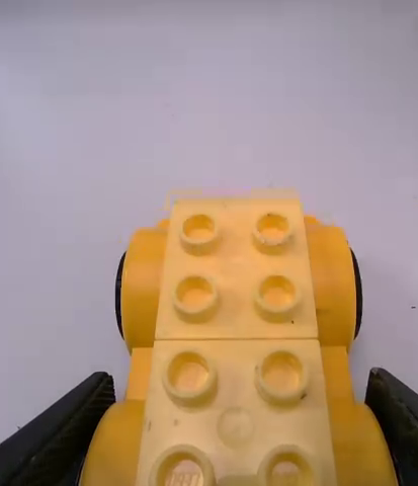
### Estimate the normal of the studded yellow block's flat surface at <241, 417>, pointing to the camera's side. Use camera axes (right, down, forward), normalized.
(-0.09, -0.58, -0.81)

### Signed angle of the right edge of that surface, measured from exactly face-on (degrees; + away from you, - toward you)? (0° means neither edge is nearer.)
-2

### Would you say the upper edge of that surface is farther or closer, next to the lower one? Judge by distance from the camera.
Farther.

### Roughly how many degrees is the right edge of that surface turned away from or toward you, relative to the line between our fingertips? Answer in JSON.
{"direction": "toward", "degrees": 1}

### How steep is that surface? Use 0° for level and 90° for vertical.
2°.

